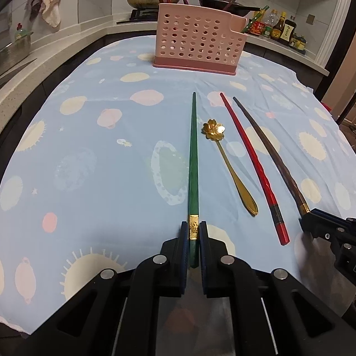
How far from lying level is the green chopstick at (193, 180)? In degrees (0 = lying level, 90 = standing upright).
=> 2 deg
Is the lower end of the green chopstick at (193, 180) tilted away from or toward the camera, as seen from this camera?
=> toward
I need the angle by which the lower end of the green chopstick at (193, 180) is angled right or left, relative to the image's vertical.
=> 0 deg
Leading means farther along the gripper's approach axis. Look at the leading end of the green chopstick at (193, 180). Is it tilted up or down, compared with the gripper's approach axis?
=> up
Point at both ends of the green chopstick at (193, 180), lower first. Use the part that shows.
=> (193, 268) and (194, 92)
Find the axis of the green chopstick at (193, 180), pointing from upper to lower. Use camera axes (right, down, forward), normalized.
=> x=-0.06, y=0.82, z=-0.57
